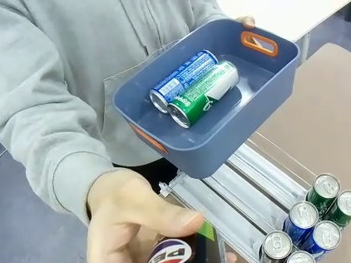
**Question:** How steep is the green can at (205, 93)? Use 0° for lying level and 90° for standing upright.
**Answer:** 2 degrees.

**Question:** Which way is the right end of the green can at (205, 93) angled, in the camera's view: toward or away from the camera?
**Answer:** Away from the camera.

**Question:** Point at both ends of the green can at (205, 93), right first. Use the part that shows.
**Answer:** (235, 66) and (176, 121)

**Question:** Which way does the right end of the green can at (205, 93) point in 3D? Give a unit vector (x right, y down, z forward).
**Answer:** [0.68, -0.67, 0.29]

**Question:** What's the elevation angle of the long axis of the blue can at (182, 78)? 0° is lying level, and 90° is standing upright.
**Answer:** 0 degrees.

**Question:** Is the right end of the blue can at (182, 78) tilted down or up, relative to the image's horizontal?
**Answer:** Up.

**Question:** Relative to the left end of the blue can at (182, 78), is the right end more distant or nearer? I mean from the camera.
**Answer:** More distant.

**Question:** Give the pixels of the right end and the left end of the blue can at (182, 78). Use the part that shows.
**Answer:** (213, 54) and (152, 102)

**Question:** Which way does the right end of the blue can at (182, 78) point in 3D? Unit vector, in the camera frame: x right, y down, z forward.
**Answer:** [0.70, -0.65, 0.31]

